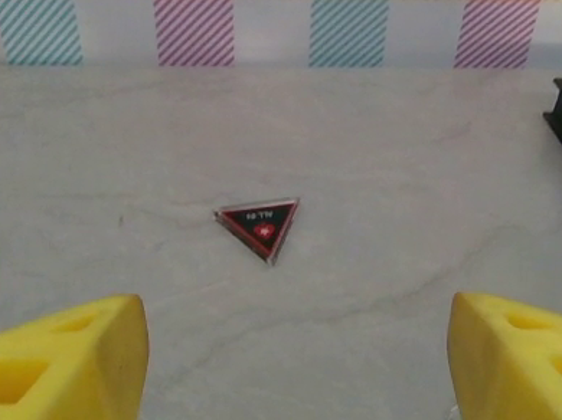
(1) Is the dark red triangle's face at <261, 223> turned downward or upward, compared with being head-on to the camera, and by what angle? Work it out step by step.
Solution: Normal (right, down, forward): x=0.03, y=-0.73, z=-0.68
Result: 46° up
